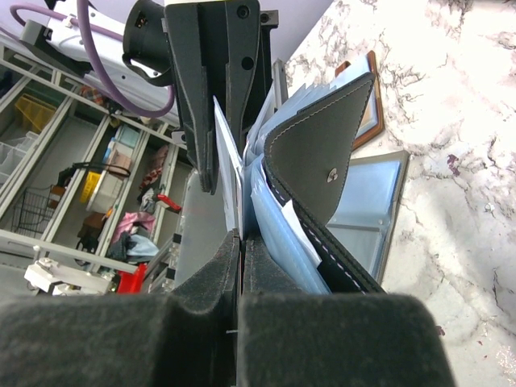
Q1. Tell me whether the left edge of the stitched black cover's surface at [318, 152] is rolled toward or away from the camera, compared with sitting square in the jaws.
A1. toward

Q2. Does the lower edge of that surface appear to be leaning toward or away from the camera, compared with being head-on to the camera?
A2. away

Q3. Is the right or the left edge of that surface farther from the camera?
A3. right

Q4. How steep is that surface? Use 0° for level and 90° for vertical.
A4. 59 degrees

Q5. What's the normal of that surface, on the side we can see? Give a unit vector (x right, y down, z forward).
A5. [0.72, 0.42, -0.55]

